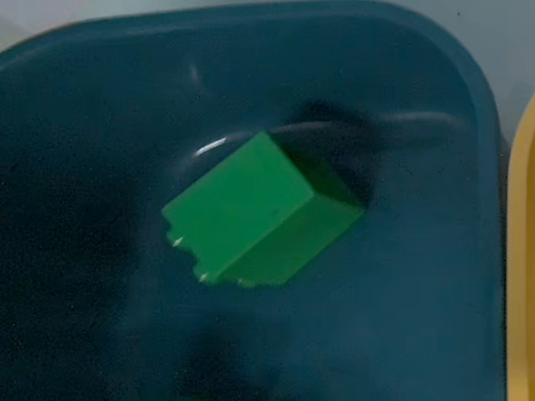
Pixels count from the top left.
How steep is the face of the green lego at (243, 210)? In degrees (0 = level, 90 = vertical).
1 deg
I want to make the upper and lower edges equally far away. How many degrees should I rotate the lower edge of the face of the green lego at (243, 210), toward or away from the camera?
turn it 15 deg away from the camera
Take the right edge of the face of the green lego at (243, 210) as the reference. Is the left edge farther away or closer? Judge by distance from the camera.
farther away
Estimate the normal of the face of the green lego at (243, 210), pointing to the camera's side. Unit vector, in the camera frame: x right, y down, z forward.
[-0.57, -0.22, -0.79]
